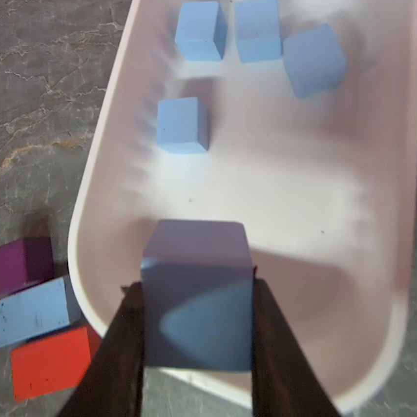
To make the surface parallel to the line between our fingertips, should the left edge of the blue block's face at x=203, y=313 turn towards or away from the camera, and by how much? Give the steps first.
Normal (right, down, forward): x=0.00, y=0.25, z=-0.97
Line between the fingertips: x=1.00, y=0.00, z=0.05
Result: turn it 3° towards the camera

